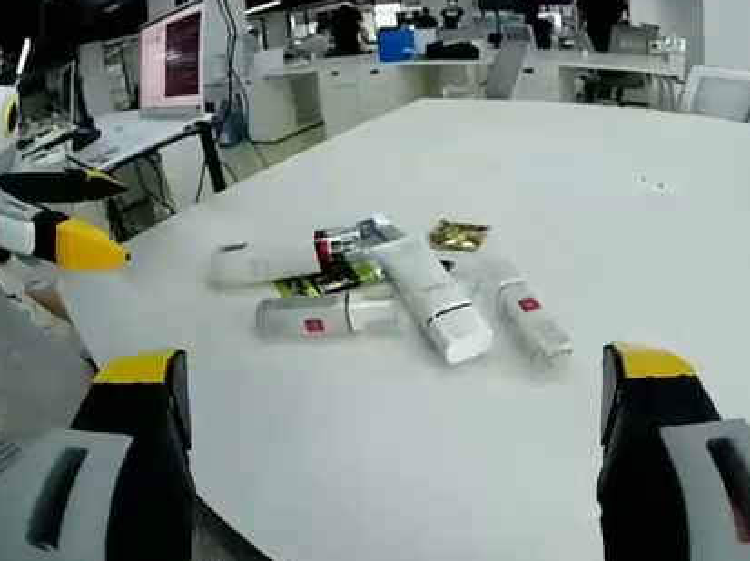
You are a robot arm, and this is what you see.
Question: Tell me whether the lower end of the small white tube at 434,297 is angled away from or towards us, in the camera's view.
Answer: Towards

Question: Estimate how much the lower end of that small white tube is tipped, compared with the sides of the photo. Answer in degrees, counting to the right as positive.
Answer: 36

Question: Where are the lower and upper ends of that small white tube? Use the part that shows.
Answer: 478,357 and 390,237

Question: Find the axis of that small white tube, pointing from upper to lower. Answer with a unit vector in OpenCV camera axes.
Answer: [0.24, 0.48, -0.84]

